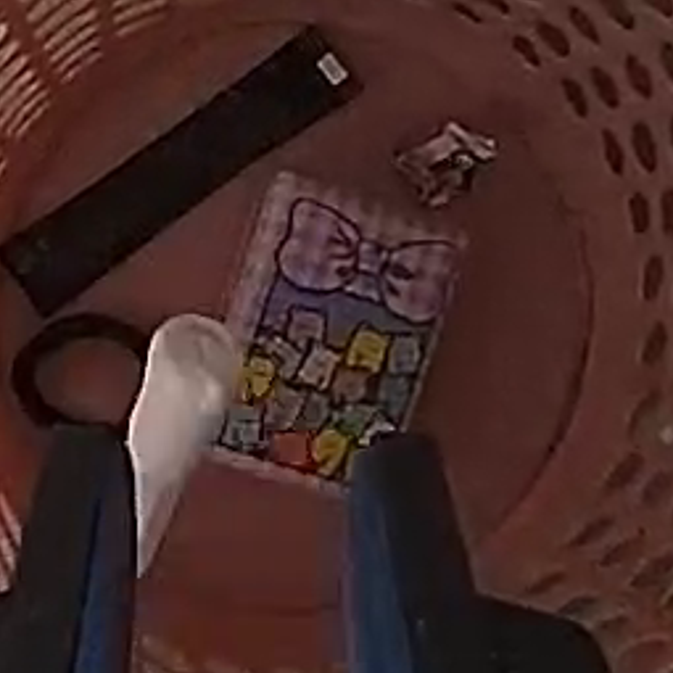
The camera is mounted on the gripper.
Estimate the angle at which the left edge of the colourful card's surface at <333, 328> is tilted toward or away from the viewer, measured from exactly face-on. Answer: toward the viewer by 15 degrees
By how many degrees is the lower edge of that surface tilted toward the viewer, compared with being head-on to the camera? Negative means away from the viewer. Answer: -6
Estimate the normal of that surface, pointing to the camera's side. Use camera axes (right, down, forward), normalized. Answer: (0.25, 0.11, -0.96)
